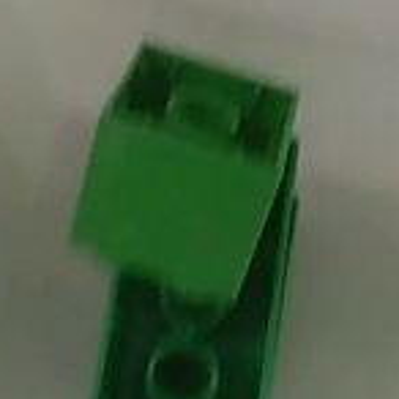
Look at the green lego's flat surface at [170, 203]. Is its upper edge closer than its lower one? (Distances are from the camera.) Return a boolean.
True
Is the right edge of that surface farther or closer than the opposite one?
Closer.
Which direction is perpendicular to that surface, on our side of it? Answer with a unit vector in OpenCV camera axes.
[-0.21, 0.46, -0.86]
